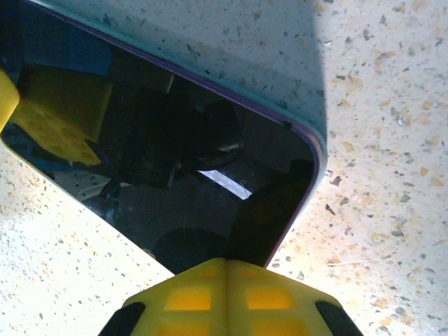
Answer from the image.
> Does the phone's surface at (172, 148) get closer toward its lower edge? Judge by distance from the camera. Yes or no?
no
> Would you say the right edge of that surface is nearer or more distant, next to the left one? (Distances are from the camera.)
nearer
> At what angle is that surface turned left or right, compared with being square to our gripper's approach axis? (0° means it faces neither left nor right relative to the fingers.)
25° left
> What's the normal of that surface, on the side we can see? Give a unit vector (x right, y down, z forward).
(-0.42, 0.24, -0.87)
